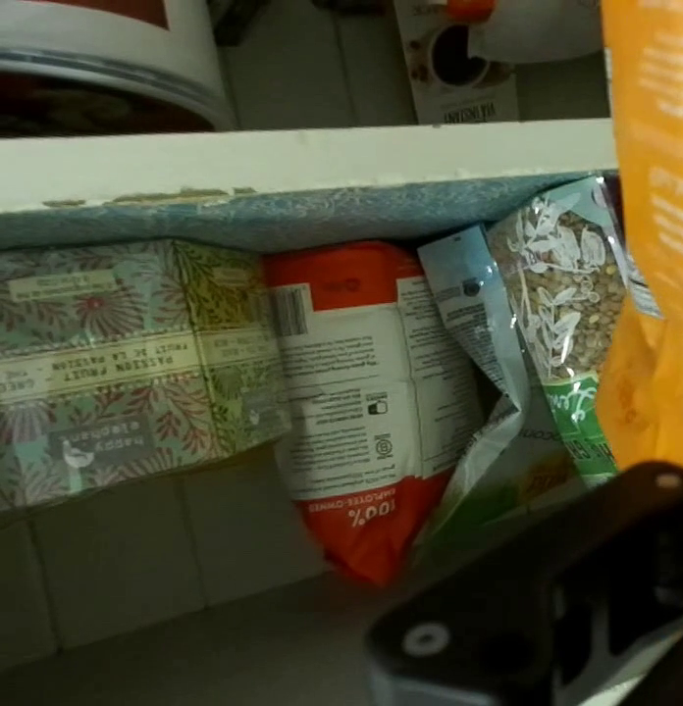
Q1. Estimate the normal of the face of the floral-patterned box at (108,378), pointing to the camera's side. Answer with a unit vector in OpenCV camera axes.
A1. [0.21, -0.04, -0.98]

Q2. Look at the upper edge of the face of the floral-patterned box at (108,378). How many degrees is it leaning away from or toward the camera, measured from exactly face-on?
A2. Away by 1°

